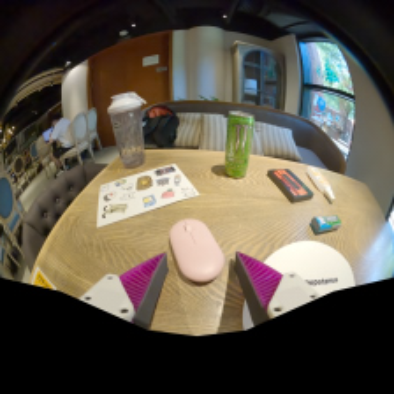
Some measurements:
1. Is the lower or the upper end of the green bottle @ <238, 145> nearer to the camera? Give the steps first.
Ends: lower <234, 177>; upper <242, 112>
Axis, upper to lower (right, down, forward): x=0.00, y=0.79, z=0.62
Result: The upper end
